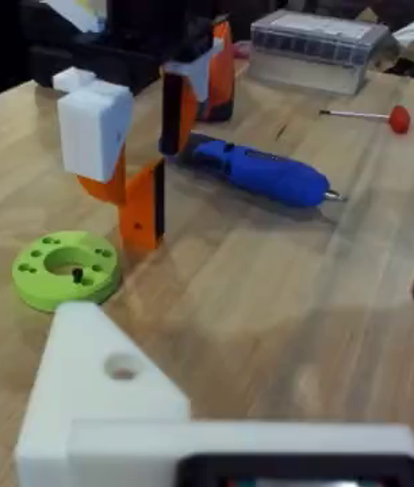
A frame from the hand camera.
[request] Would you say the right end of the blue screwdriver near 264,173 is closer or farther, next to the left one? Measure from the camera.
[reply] closer
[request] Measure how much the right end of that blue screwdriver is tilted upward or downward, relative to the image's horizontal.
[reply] 19 degrees down
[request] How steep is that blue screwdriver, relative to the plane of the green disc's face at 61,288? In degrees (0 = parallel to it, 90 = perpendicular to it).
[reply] 0 degrees
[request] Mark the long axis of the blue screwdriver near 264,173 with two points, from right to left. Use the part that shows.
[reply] 345,201 and 185,145
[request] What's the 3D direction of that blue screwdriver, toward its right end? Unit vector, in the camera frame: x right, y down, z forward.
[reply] x=0.84, y=0.38, z=-0.39
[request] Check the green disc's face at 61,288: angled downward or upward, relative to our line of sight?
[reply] up
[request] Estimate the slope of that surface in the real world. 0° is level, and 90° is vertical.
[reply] 2 degrees
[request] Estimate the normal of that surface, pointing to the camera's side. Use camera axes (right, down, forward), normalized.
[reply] x=0.05, y=-0.78, z=-0.63
